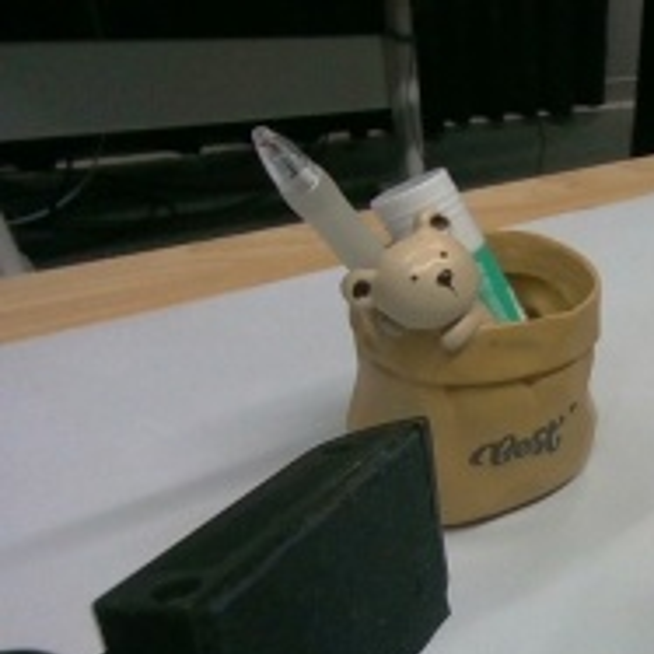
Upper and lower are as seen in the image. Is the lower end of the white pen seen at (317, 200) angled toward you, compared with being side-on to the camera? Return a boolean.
False

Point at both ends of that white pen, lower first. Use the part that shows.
(374, 266) and (255, 128)

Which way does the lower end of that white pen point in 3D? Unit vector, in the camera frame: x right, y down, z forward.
[0.50, 0.51, 0.70]

